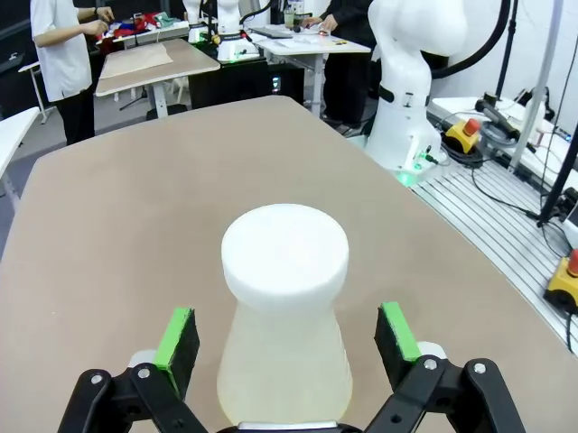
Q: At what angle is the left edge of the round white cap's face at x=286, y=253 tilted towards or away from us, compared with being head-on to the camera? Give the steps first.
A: Normal (right, down, forward): (-0.01, -0.74, -0.67)
Result: Away by 1 degree.
